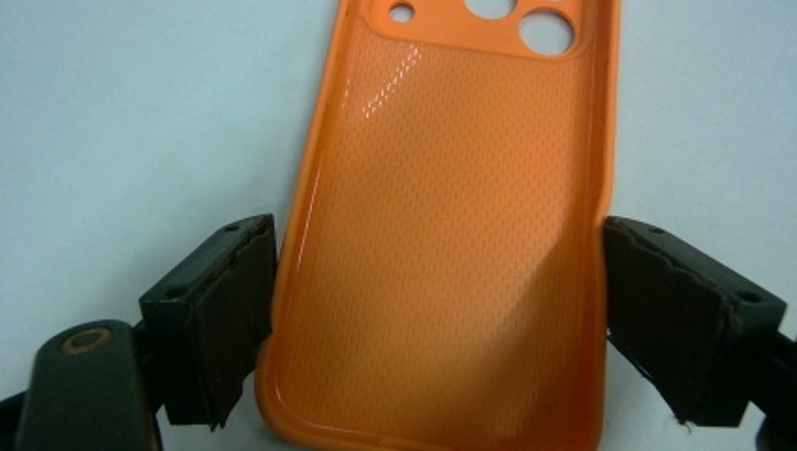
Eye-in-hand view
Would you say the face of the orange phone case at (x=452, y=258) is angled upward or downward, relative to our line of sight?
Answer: up
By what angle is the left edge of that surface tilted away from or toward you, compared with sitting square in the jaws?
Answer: 1° away
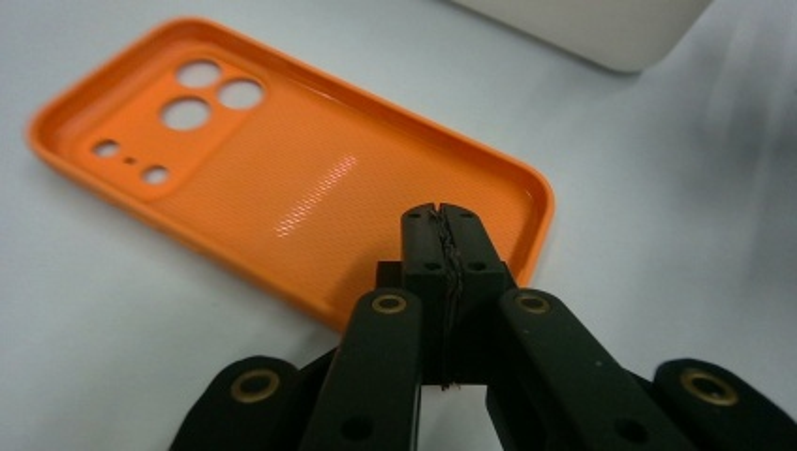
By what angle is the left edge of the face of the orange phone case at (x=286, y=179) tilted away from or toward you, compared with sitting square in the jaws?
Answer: 6° toward
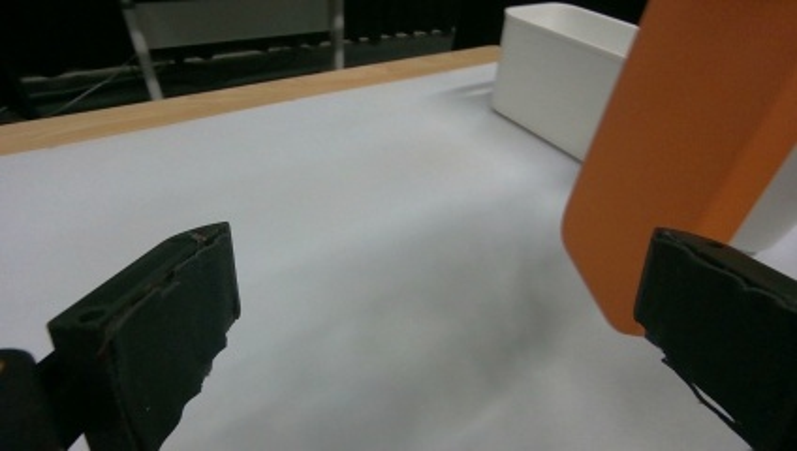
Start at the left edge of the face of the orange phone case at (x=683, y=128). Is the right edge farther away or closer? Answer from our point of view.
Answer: closer
